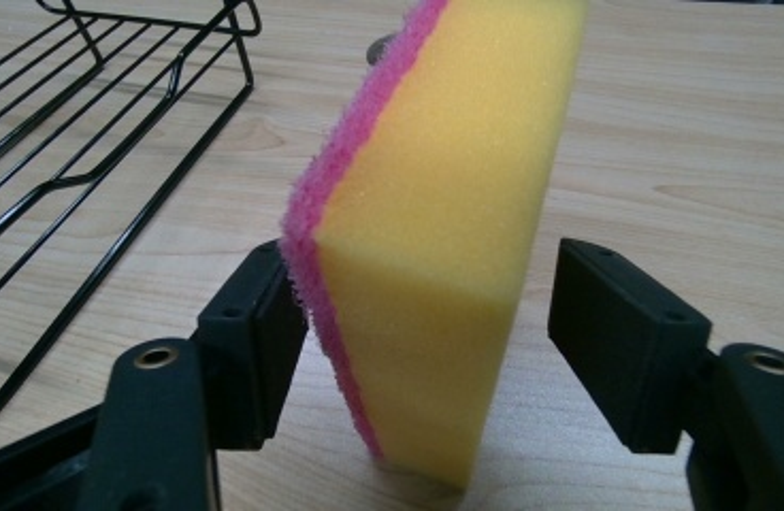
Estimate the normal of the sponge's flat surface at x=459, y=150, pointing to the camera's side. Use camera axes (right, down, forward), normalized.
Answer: [0.01, -0.55, -0.84]
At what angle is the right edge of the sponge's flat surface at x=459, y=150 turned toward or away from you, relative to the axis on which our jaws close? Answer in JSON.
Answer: {"direction": "none", "degrees": 0}
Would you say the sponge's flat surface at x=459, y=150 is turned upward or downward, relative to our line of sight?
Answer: up
